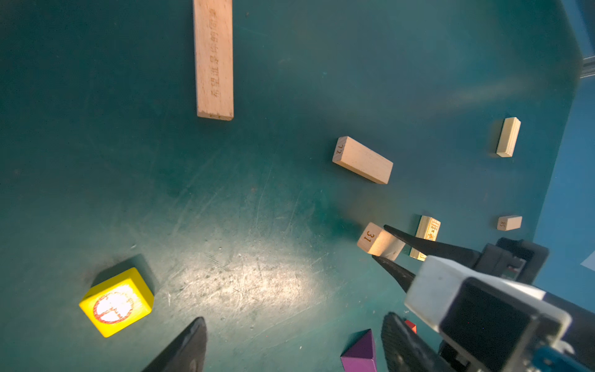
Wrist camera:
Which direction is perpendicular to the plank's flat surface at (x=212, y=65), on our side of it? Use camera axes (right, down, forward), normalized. [0.51, 0.11, -0.85]
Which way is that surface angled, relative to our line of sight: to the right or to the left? To the right.
